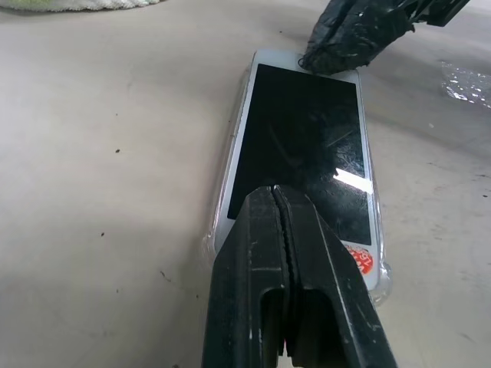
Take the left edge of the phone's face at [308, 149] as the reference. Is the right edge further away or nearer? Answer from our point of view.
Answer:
further away
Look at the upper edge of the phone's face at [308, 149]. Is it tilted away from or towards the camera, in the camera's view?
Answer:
away from the camera
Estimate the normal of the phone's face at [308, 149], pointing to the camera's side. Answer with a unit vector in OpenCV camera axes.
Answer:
[0.13, -0.57, -0.81]
